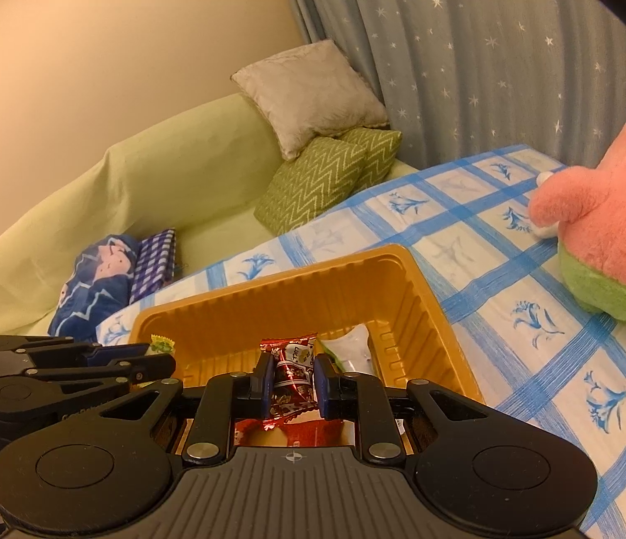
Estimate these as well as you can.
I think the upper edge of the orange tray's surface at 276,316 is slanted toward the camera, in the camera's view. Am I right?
yes
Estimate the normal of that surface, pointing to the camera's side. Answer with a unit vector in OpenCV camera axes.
(0.06, 0.41, -0.91)
